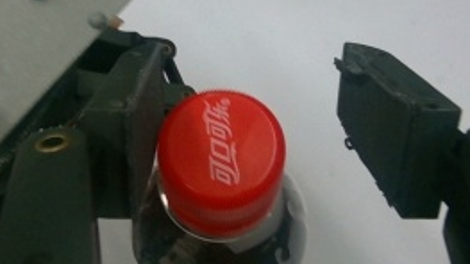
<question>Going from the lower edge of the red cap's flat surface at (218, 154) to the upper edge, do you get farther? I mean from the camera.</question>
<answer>Yes.</answer>
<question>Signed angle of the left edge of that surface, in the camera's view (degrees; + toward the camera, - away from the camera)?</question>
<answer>0</answer>
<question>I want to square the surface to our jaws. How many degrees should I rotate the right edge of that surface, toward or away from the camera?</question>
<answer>0 deg.</answer>
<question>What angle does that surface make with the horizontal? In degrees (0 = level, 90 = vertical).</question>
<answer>7 deg.</answer>
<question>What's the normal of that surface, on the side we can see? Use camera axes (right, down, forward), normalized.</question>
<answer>x=0.04, y=-0.52, z=-0.85</answer>
